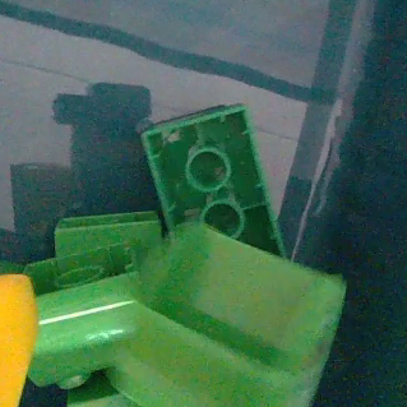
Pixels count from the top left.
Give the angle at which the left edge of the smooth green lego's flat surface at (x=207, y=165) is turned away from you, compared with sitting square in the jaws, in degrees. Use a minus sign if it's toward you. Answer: -8
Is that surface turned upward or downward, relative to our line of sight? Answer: down
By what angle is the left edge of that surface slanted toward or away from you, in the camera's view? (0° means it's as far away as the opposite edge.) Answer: 6 deg toward
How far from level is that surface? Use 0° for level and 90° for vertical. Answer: 6 deg
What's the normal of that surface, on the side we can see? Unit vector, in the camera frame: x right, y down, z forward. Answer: (0.10, 0.26, -0.96)
